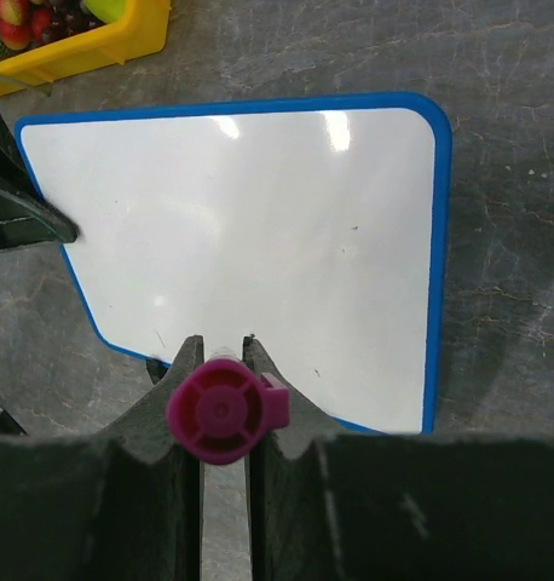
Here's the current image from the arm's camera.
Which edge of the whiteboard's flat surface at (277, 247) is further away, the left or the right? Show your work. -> Normal (right, down, forward): [-0.49, 0.52, -0.70]
Result: Left
